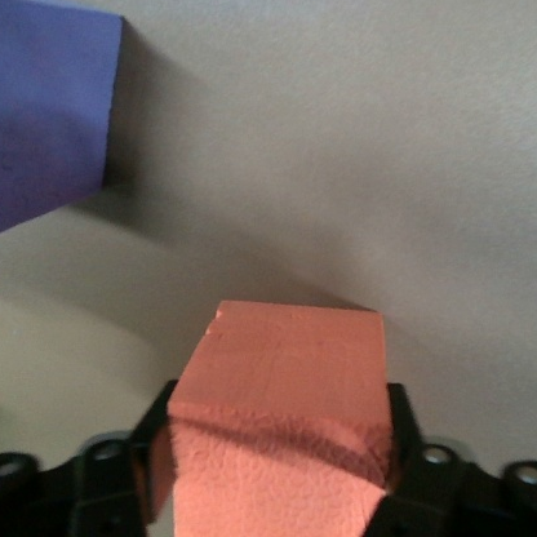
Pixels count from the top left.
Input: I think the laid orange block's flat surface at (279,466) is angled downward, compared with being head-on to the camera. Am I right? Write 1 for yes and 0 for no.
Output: 1
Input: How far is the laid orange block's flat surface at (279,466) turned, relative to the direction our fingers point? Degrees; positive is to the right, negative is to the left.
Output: -4
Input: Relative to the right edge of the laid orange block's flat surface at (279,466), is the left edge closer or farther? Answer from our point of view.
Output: Farther
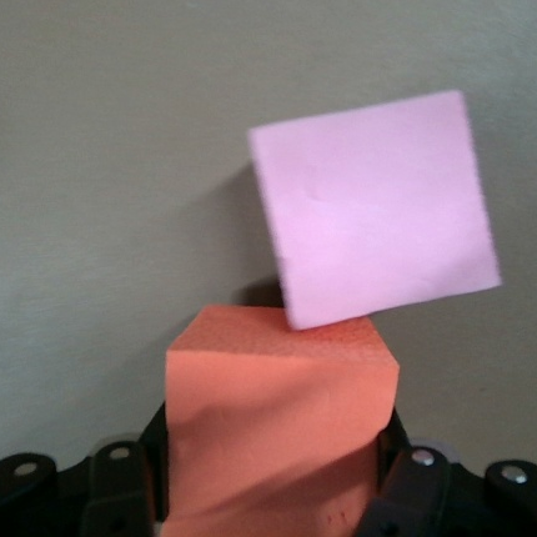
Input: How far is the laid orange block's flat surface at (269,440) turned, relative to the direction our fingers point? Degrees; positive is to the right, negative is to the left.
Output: 2
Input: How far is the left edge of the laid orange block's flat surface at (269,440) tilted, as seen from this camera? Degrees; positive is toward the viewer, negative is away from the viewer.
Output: -3
